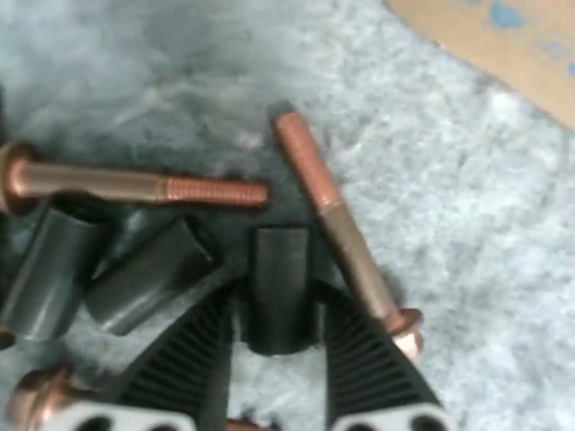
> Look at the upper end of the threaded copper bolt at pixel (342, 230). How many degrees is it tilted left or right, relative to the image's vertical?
28° left
